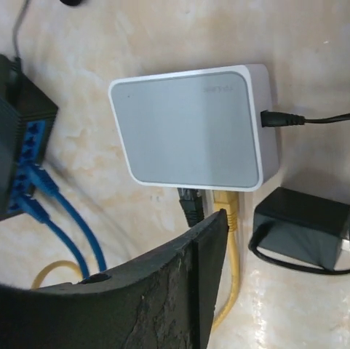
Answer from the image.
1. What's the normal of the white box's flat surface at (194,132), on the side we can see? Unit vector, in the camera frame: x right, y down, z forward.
x=-0.64, y=0.33, z=-0.69
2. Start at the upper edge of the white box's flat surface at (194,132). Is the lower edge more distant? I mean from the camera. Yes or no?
yes
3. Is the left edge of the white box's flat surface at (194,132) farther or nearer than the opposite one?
farther
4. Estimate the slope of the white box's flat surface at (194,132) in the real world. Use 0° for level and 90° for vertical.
0°
